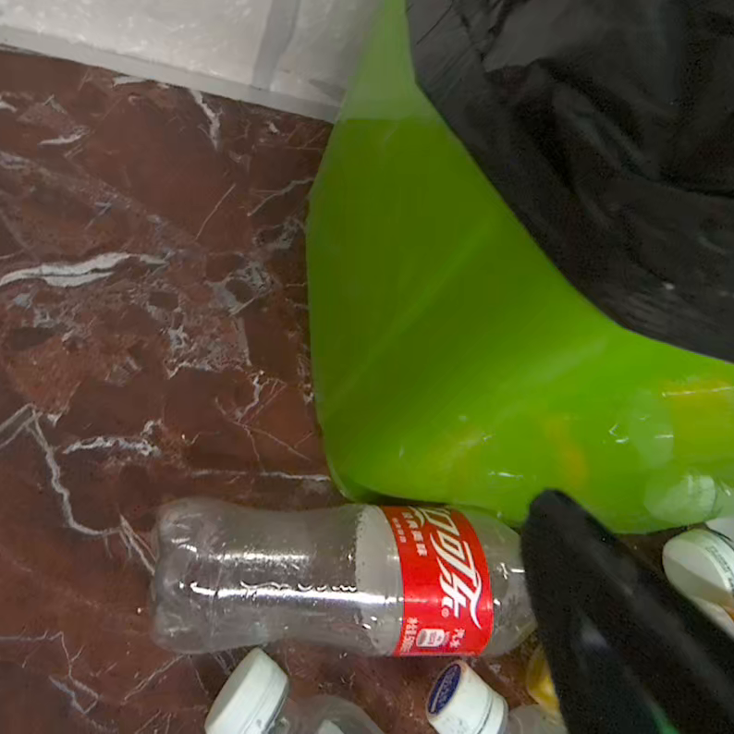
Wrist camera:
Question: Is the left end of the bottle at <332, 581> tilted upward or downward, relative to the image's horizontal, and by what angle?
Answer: 2° up

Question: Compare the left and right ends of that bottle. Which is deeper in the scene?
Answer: right

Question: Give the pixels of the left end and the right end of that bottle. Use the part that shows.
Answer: <153, 573> and <527, 589>

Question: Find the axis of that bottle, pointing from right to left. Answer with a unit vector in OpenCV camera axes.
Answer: (-0.96, -0.02, -0.29)

